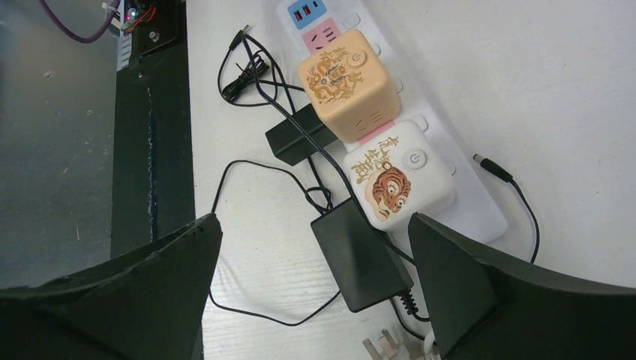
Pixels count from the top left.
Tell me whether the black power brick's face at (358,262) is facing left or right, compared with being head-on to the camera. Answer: left
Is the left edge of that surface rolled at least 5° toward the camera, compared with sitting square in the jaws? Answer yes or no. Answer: no
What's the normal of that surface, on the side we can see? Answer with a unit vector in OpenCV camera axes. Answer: (-0.44, -0.18, -0.88)
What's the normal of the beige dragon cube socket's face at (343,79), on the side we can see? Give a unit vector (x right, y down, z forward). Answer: (-0.39, -0.21, -0.90)
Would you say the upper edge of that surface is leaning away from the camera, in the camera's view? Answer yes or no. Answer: yes
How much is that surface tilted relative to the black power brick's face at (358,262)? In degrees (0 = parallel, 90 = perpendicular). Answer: 3°
